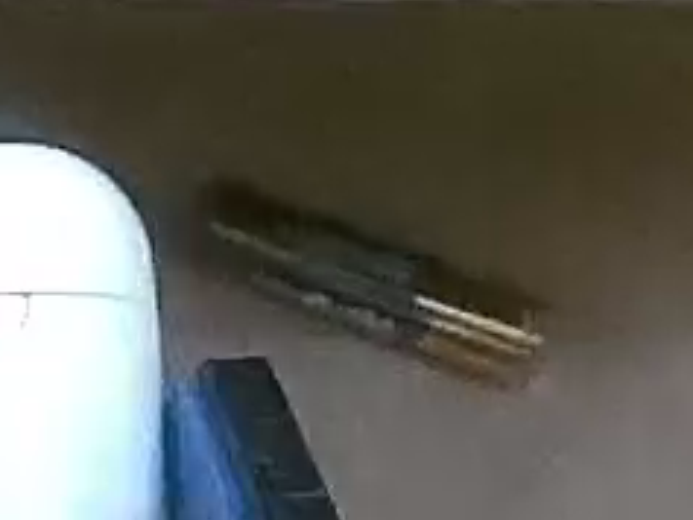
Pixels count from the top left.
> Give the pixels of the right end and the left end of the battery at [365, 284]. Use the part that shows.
[544, 354] and [185, 213]
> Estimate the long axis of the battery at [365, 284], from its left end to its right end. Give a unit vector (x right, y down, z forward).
x=0.92, y=0.37, z=-0.10
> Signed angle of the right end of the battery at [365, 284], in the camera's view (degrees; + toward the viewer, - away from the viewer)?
5
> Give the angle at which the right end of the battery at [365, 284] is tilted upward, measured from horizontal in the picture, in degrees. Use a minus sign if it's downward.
-21
